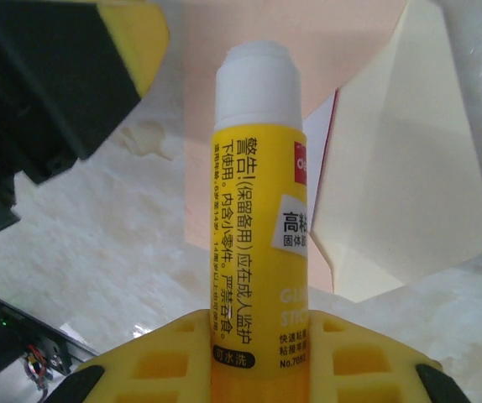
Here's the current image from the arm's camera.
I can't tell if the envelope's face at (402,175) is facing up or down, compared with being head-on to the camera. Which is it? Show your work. Normal (right, down, forward): [-0.43, 0.39, -0.81]
Result: Down
